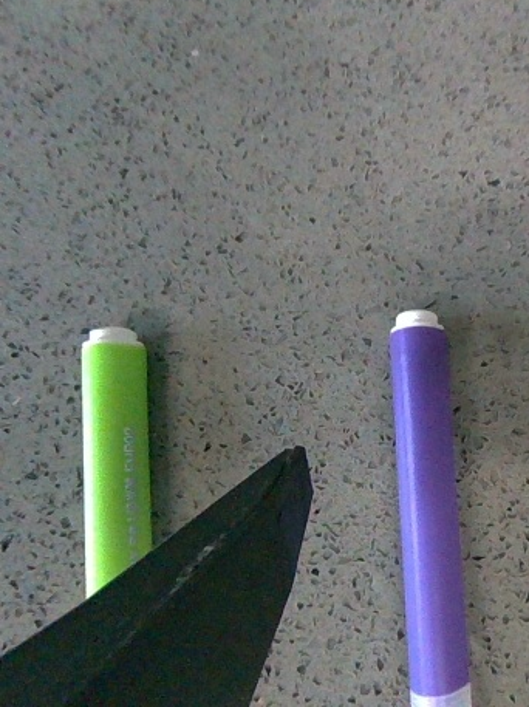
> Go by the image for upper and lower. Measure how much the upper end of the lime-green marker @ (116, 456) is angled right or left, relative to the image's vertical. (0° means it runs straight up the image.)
Left by 2°.
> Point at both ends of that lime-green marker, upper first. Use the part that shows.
(112, 328) and (121, 590)
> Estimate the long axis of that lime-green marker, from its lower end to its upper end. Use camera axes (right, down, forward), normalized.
x=-0.08, y=-0.97, z=0.23
